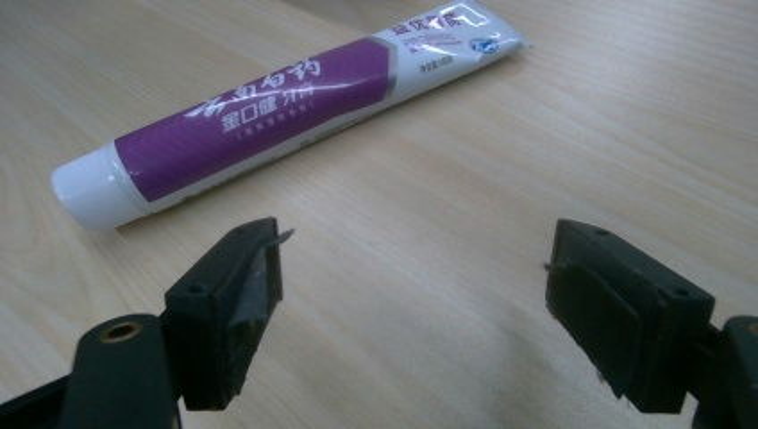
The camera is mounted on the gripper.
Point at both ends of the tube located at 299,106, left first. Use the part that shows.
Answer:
63,206 and 515,15
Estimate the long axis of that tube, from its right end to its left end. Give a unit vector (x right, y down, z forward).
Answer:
x=-0.85, y=0.46, z=-0.26
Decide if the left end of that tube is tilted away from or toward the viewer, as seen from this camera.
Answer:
toward
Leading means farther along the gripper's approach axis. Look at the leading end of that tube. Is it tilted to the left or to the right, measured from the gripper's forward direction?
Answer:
right
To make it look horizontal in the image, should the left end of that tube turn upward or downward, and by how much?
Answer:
turn it up by 23°
